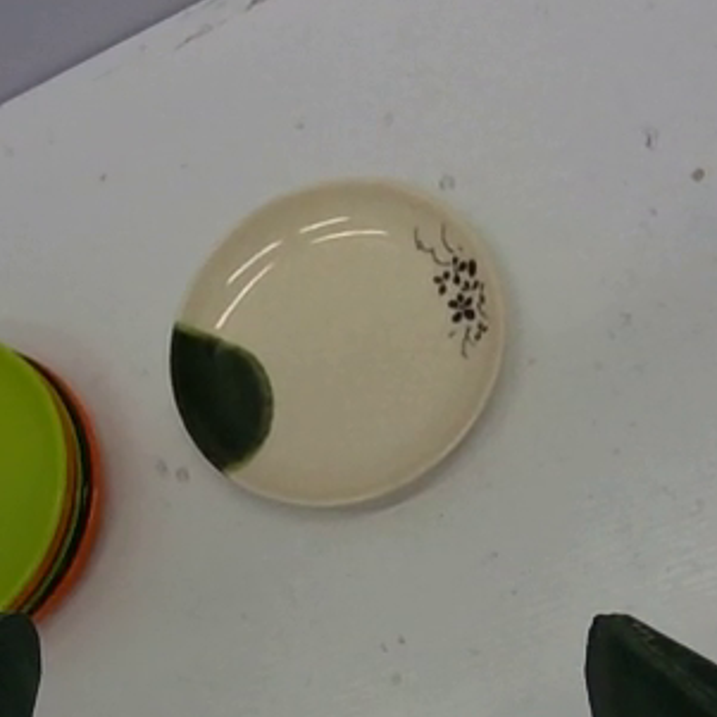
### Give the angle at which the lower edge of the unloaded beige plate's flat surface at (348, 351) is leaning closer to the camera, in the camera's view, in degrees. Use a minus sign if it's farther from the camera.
22

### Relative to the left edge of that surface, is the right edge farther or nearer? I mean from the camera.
Nearer.

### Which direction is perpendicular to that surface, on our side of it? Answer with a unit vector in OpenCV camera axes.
[-0.25, -0.36, -0.90]

